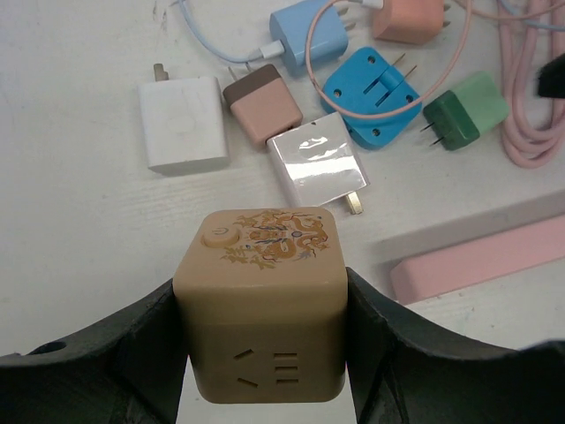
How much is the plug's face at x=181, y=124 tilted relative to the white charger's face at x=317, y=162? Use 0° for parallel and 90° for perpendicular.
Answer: 0 degrees
